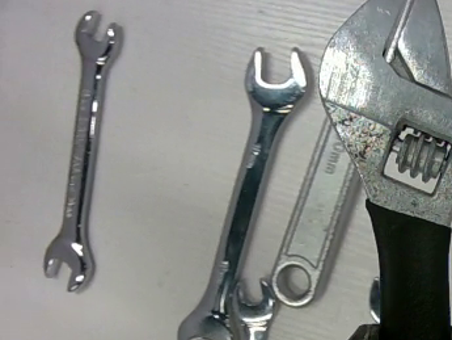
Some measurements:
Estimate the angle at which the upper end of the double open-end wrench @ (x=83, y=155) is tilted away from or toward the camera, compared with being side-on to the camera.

4 deg toward

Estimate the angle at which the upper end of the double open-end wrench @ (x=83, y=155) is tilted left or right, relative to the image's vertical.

8 deg right

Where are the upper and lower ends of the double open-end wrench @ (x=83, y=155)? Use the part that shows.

(x=102, y=14) and (x=65, y=290)

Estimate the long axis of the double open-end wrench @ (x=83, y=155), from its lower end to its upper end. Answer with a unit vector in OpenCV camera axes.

(0.19, -0.98, -0.05)

